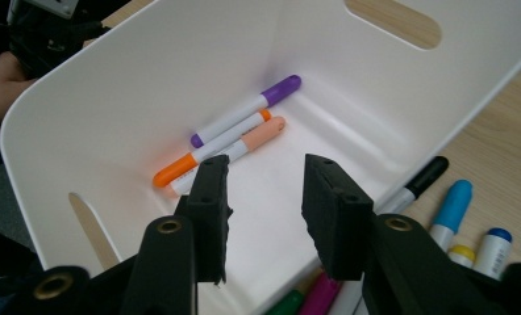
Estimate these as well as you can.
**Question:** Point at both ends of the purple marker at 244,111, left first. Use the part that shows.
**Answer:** 191,142 and 300,79

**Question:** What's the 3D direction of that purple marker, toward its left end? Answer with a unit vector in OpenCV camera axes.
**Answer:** (-0.84, 0.51, -0.17)

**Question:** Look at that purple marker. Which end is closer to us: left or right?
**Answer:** The left end

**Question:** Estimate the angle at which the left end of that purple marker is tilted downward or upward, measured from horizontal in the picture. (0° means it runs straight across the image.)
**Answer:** 30° downward

